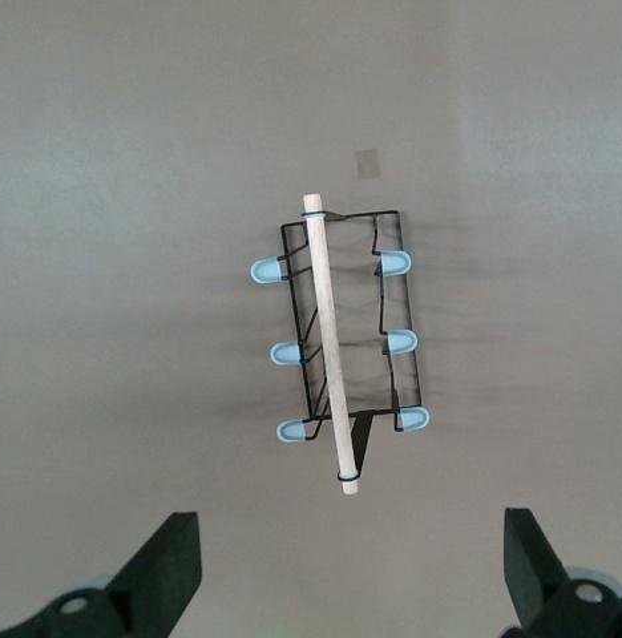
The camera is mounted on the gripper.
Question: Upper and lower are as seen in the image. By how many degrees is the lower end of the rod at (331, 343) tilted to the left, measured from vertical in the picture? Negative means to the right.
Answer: -7

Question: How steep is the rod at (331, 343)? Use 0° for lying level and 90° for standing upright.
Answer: 5°

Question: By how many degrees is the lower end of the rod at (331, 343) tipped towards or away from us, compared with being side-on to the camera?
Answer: 7° away

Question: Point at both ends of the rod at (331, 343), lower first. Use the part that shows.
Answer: (350, 494) and (311, 194)

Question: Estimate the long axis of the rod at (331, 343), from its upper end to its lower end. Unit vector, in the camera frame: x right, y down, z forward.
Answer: x=0.13, y=0.99, z=0.06

